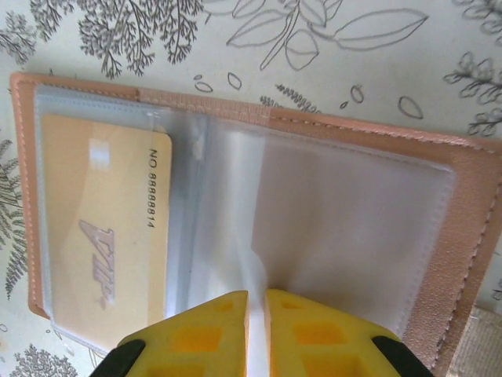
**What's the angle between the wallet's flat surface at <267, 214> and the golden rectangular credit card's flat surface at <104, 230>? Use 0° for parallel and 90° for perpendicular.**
3 deg

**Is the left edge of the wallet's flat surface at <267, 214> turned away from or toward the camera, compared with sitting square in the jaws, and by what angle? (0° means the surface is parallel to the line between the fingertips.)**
19 deg away

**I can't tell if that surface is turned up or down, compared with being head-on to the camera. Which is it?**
down

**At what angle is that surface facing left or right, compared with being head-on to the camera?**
17 deg left

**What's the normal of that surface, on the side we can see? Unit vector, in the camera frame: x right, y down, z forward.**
x=-0.33, y=0.19, z=-0.92

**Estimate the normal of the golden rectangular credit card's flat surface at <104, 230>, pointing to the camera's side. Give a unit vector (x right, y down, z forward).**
x=-0.38, y=0.18, z=-0.91

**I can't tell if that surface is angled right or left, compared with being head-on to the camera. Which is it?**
left

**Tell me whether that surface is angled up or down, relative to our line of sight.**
down

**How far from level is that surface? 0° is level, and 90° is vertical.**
2 deg

